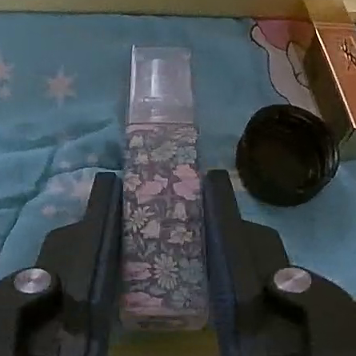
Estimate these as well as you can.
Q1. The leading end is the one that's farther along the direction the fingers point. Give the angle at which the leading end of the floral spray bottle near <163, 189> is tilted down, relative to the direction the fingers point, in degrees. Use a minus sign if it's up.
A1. -29

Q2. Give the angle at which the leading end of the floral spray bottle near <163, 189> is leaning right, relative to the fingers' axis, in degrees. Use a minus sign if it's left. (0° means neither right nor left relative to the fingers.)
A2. 0

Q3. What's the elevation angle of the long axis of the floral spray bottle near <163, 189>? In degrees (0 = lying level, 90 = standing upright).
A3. 3°

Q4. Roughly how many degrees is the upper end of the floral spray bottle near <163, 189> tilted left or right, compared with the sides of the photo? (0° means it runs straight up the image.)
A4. Left by 1°

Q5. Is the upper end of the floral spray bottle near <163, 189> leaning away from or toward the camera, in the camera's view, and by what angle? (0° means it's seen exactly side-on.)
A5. Away from the camera by 33°

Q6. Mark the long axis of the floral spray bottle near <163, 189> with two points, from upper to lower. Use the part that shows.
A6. <162, 45> and <164, 331>

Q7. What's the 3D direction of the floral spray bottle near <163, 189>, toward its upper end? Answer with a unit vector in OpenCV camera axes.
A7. [-0.03, -0.85, 0.52]

